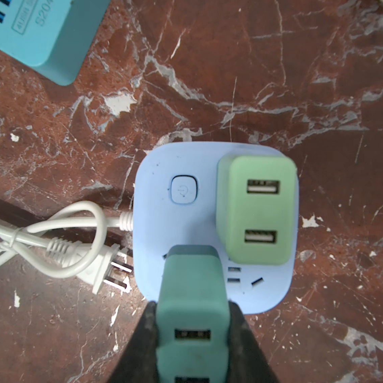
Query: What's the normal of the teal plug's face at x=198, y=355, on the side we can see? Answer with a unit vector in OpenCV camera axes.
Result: (0.02, 0.04, -1.00)
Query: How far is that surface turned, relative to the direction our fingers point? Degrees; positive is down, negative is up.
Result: -27
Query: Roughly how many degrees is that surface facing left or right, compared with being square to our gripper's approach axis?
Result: 0 degrees.
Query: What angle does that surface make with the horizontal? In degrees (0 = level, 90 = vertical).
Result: 5 degrees.
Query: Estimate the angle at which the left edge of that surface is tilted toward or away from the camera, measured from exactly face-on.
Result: Toward by 3 degrees.
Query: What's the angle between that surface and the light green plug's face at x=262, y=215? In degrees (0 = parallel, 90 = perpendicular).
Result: 6 degrees.
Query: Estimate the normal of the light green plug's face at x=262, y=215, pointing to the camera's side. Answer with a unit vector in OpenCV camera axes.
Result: (-0.02, 0.13, -0.99)
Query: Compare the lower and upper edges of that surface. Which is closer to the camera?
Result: Upper.
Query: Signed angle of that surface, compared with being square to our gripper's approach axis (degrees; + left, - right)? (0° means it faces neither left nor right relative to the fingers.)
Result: 3
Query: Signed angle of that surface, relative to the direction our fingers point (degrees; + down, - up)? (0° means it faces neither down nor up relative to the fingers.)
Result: -21
